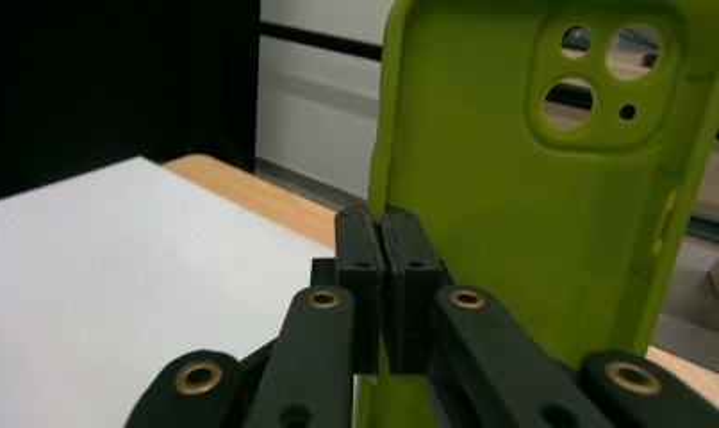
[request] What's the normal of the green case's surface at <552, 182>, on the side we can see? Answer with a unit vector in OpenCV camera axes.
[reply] x=-0.01, y=0.22, z=-0.98
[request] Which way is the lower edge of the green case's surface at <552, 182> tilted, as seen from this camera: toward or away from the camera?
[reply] Away
